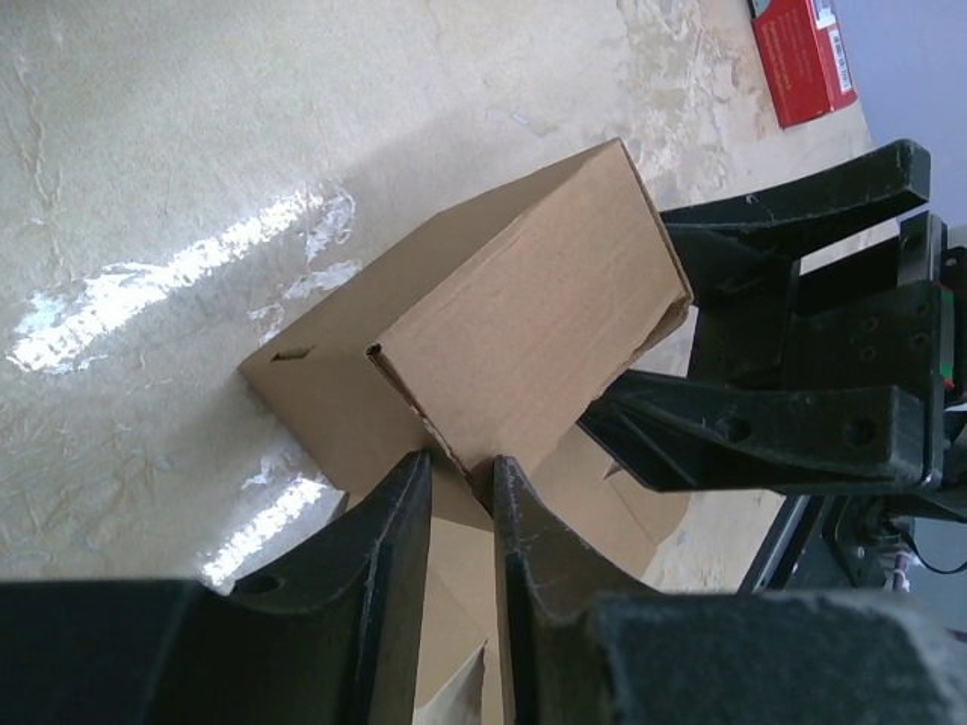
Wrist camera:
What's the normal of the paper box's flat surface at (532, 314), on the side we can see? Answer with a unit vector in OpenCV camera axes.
(0.60, -0.03, -0.80)
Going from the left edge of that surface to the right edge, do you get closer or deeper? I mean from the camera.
deeper
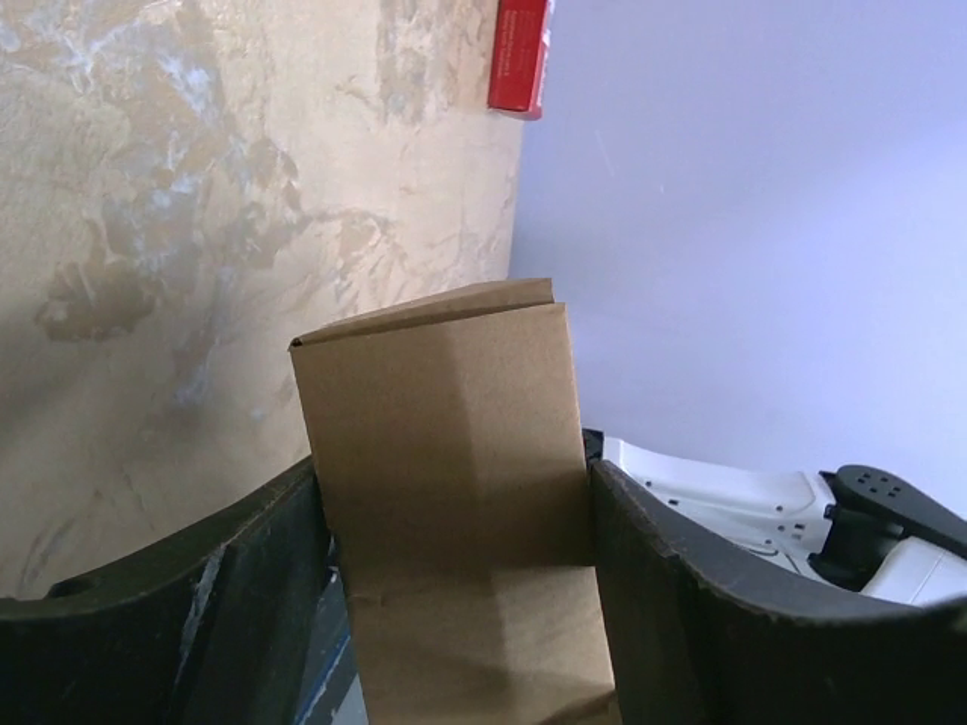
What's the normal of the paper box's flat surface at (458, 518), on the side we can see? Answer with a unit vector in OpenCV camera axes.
(0.10, 0.13, -0.99)
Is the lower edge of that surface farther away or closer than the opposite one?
farther away
